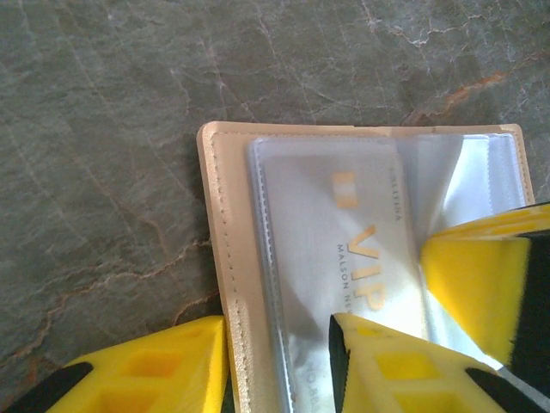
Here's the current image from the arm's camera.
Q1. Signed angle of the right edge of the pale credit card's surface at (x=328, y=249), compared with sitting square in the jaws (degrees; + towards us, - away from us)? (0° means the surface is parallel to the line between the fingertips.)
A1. -27

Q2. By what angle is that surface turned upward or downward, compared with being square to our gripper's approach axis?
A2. 31 degrees up.

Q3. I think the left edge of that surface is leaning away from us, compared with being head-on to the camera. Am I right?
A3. No.

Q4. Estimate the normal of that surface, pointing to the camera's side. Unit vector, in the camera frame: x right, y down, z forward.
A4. [0.45, -0.08, -0.89]

